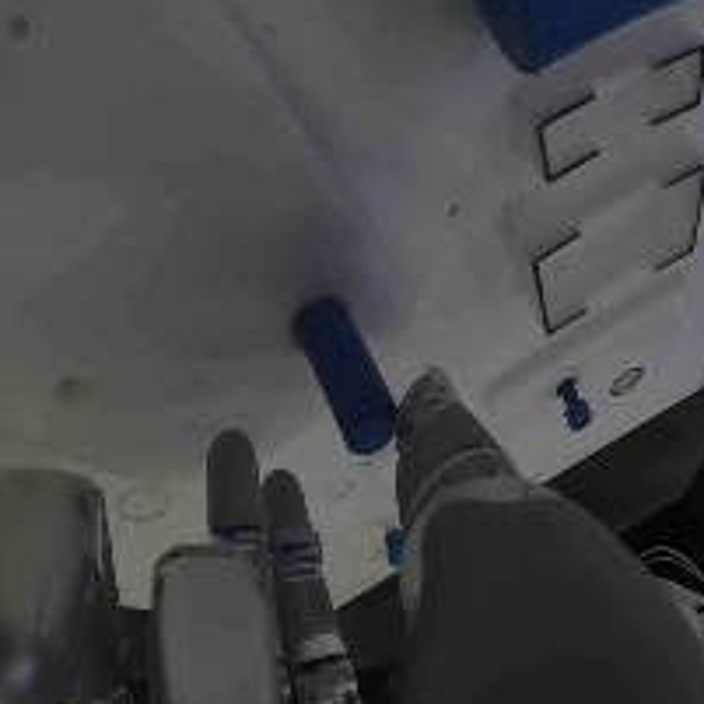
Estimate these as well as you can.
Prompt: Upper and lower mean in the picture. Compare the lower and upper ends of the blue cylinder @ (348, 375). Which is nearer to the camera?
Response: The lower end

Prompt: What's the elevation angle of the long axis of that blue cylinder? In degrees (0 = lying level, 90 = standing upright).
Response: 86 deg

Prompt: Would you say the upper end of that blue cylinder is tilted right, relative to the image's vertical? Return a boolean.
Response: False

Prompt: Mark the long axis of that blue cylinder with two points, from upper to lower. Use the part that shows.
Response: (316, 301) and (380, 448)

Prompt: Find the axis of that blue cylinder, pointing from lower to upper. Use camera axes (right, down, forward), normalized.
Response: (-0.40, -0.72, 0.57)

